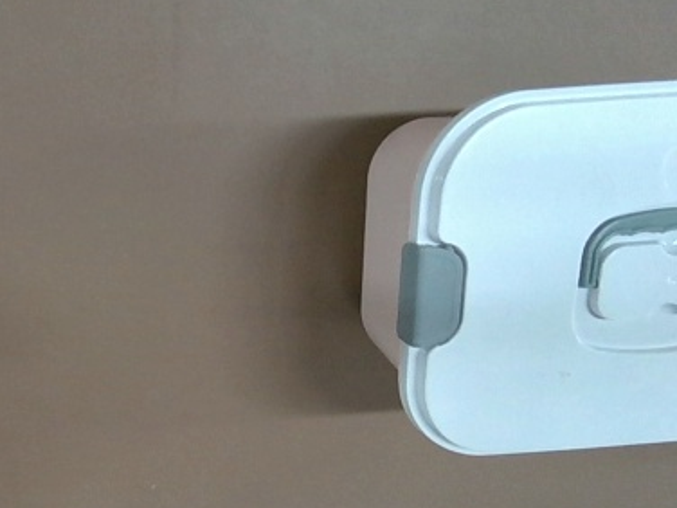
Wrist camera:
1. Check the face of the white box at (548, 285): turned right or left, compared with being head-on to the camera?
right
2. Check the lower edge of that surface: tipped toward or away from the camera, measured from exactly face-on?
away
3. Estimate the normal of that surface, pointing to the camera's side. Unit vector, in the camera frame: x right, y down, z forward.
x=0.36, y=0.24, z=-0.90
